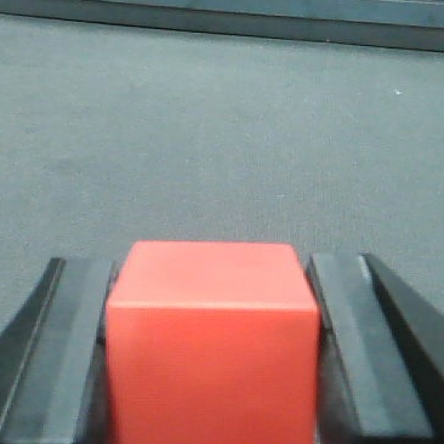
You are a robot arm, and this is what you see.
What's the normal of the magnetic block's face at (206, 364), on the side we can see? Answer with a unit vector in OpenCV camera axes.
[0.03, 0.29, -0.96]
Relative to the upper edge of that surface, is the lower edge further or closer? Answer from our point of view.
Further
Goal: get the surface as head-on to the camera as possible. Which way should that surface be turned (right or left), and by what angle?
0 degrees
